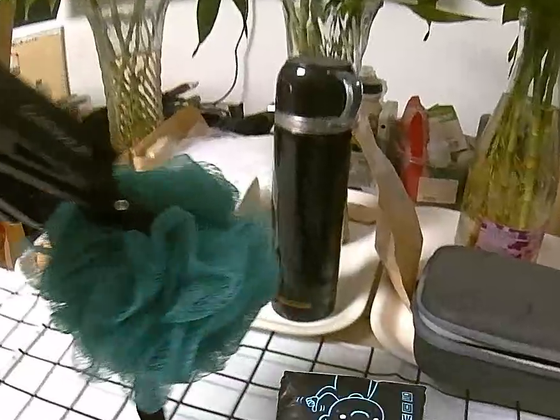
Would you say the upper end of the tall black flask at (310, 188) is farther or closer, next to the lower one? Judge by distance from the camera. closer
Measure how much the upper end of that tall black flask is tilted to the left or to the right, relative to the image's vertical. right by 1 deg
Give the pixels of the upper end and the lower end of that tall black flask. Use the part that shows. (314, 57) and (308, 321)
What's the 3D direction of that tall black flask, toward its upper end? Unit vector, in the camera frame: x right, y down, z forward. (-0.02, -0.88, -0.47)
